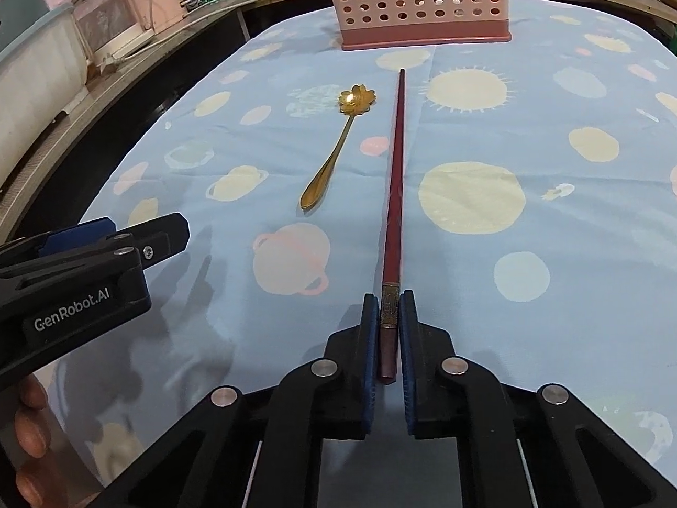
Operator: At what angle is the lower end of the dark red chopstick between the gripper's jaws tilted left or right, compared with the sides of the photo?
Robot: 3 deg left.
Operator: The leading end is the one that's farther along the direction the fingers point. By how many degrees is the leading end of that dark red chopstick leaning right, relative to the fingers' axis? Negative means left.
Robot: 3
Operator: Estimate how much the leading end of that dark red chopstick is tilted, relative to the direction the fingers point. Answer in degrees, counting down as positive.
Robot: -36
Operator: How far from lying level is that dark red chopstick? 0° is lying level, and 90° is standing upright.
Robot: 1 deg.
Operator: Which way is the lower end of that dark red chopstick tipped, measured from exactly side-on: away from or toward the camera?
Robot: Toward.
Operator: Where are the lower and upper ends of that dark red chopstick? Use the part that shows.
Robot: (384, 383) and (402, 68)
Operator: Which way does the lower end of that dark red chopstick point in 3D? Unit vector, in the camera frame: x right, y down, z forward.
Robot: (-0.14, 0.83, -0.54)
